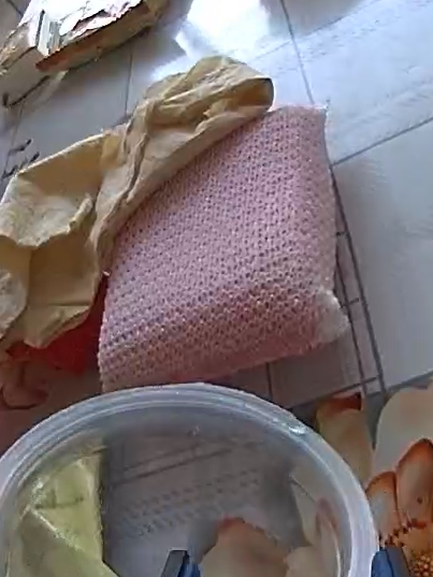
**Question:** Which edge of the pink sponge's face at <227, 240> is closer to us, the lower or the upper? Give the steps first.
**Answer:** Normal (right, down, forward): (-0.54, -0.54, -0.65)
Result: lower

